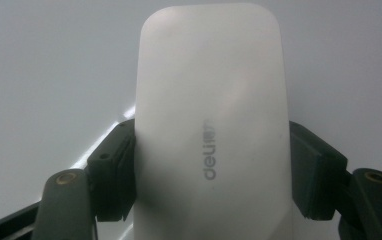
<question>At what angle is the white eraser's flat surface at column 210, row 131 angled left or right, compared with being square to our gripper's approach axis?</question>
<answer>left by 3°</answer>
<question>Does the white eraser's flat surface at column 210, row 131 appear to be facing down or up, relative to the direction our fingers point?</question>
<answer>up</answer>
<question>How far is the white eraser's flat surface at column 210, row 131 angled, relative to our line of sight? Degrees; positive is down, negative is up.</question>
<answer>-6</answer>
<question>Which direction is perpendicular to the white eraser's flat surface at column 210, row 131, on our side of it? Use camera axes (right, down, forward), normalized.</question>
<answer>(-0.02, -0.16, -0.99)</answer>
